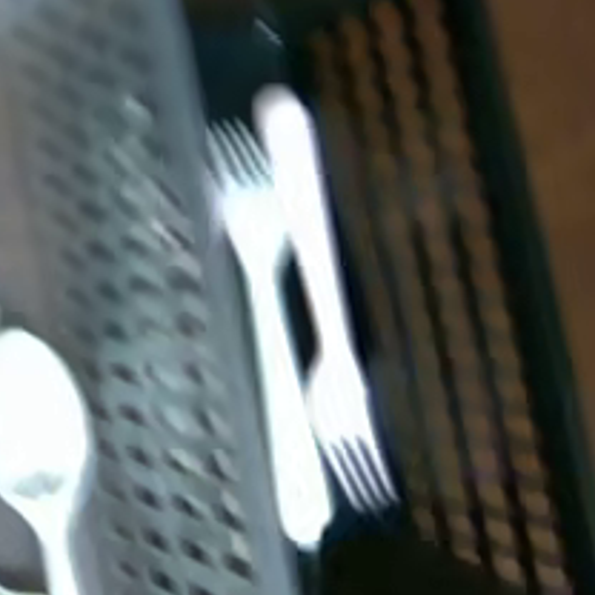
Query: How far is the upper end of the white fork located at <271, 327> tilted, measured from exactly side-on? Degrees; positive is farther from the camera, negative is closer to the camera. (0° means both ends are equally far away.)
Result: -4
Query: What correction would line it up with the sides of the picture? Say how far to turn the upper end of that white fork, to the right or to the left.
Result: Turn it 10 degrees right.
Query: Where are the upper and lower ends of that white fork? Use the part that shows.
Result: <235, 121> and <309, 548>
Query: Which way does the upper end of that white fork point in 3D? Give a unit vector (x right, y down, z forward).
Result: x=-0.15, y=-0.99, z=-0.03
